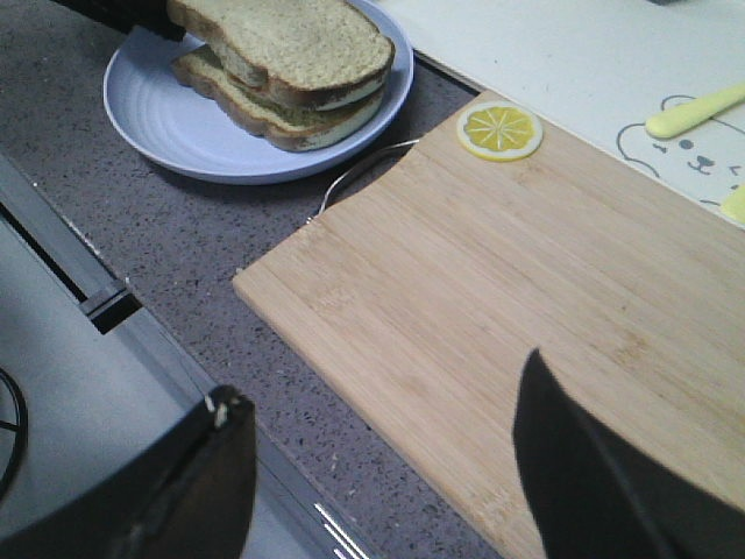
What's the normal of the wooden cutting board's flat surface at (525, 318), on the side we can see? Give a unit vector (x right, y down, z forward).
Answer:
x=-0.01, y=-0.56, z=-0.83
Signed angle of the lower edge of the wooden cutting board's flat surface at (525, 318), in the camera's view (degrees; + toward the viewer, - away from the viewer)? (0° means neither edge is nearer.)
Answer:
31
